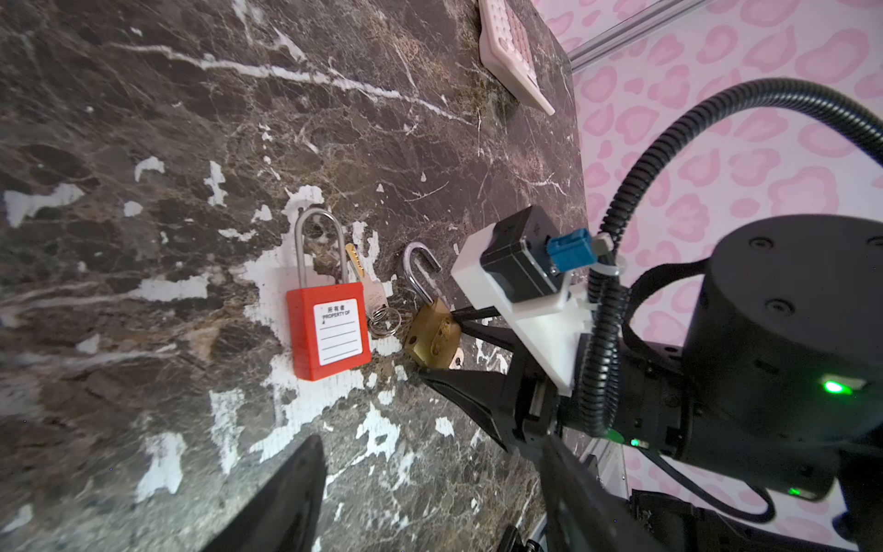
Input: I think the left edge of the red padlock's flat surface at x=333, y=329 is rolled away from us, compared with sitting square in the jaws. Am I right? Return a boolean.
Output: False
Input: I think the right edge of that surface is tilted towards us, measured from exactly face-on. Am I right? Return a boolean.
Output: False
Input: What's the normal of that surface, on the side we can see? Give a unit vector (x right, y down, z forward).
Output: x=0.76, y=-0.11, z=-0.64
